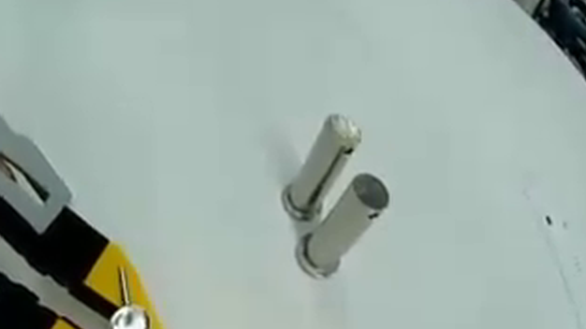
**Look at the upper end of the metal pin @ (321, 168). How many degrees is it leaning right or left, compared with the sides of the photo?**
31° right.

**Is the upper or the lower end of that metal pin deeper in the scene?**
The lower end.

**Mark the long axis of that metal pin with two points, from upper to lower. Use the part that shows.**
(349, 120) and (291, 214)

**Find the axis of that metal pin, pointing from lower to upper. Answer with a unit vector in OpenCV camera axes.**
(0.34, -0.61, -0.71)

